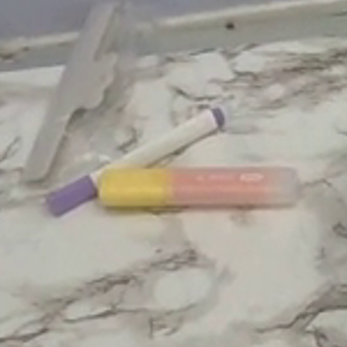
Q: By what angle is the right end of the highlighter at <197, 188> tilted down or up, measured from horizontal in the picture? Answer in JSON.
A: {"direction": "up", "degrees": 2}
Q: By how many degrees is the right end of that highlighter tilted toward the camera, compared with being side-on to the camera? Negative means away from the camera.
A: 6
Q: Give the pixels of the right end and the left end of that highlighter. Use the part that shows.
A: <297, 185> and <98, 191>
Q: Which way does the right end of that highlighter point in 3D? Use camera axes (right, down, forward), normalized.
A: (0.99, -0.03, -0.14)
